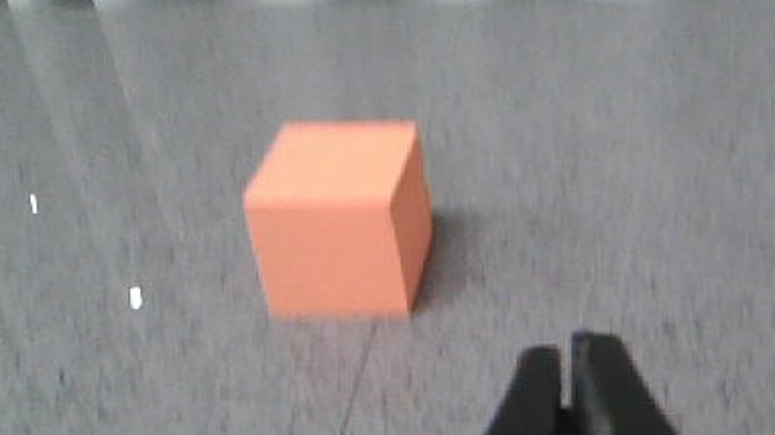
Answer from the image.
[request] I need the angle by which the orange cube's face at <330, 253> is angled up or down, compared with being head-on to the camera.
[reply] Down by 39°.
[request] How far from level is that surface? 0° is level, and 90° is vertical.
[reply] 89°.
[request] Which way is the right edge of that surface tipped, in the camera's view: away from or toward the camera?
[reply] Toward the camera.
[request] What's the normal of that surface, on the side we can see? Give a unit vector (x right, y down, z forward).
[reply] (-0.18, 0.59, -0.79)
